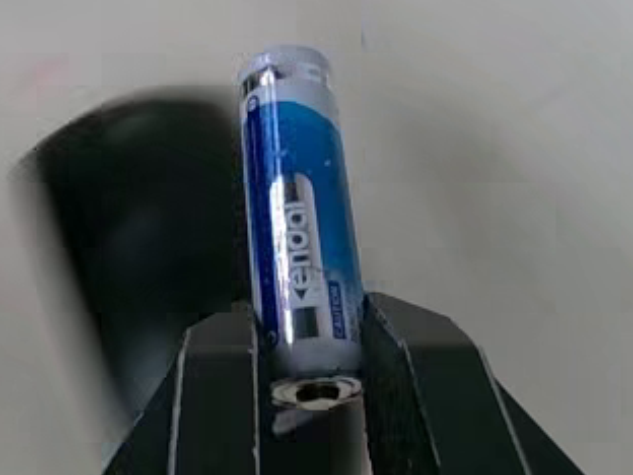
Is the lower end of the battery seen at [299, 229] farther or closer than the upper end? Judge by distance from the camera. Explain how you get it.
Ends: lower [317, 409]; upper [281, 46]
Axis, upper to lower (right, down, forward): [0.09, 0.82, -0.56]
Result: closer
